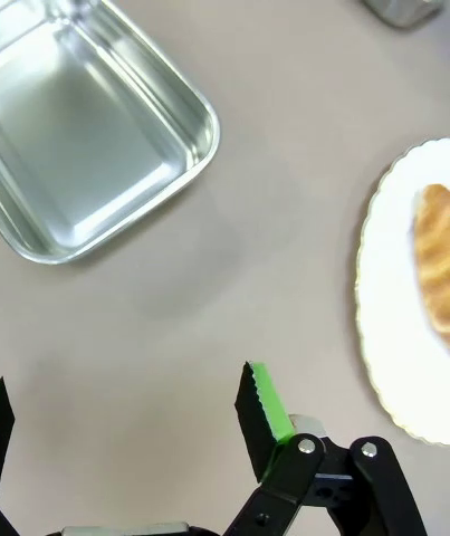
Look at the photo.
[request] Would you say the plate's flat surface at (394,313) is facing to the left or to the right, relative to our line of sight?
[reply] right
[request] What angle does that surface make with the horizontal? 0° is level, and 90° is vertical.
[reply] 2 degrees
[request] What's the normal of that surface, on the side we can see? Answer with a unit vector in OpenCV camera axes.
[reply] x=0.21, y=-0.09, z=-0.97
